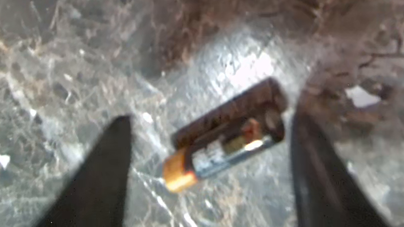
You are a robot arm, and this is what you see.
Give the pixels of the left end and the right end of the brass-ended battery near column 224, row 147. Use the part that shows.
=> column 164, row 179 and column 281, row 117
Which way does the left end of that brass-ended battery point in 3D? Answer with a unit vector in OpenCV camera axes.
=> (-0.75, 0.37, 0.56)
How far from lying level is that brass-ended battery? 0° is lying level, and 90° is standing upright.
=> 6 degrees
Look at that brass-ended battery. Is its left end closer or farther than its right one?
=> Farther
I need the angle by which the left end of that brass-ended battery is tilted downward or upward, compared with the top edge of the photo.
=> Down by 28 degrees
